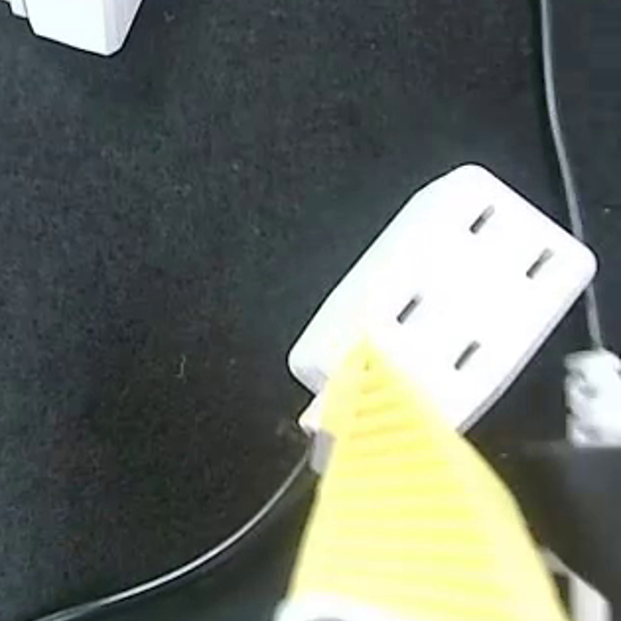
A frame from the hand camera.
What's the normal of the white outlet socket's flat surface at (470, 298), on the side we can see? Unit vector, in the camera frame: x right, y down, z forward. (0.27, -0.18, -0.95)
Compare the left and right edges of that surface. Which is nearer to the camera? Left.
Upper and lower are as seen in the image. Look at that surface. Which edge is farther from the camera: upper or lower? Upper.
